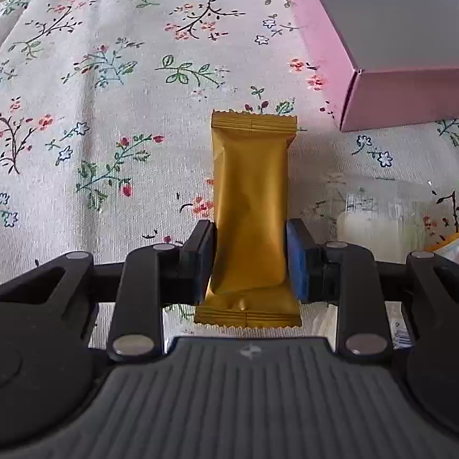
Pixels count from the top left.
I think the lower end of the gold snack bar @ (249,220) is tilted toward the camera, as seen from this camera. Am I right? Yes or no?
yes

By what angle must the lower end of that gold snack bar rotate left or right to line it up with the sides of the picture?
0 degrees

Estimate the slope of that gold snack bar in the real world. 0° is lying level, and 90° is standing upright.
0 degrees

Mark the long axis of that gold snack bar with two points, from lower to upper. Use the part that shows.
(248,328) and (250,111)

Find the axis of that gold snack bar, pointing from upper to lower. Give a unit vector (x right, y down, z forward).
[-0.03, 0.92, -0.39]

